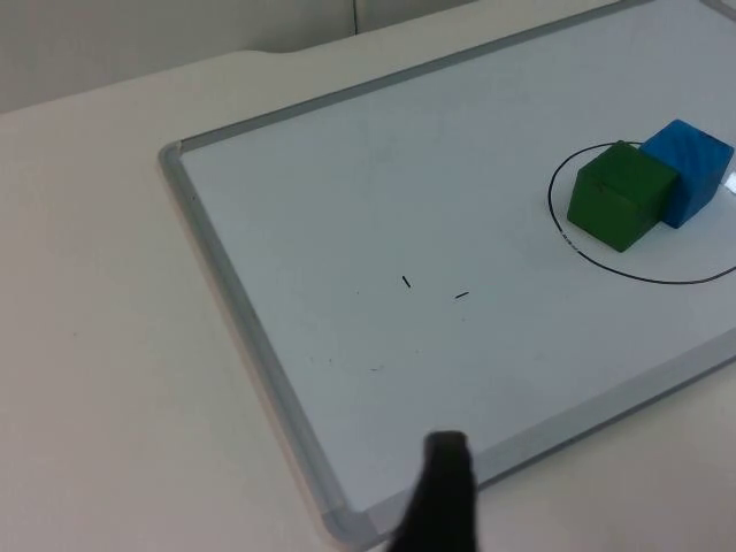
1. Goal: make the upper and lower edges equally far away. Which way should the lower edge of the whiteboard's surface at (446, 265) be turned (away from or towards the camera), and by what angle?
turn it away from the camera by 43°
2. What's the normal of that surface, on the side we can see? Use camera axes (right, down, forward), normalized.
(-0.05, -0.67, -0.74)
